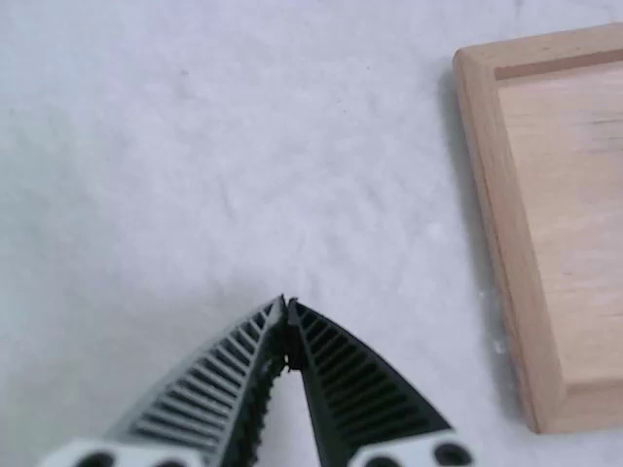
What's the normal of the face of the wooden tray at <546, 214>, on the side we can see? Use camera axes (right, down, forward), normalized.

(-0.09, -0.21, -0.97)

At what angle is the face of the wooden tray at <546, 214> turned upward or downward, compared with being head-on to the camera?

15 degrees up

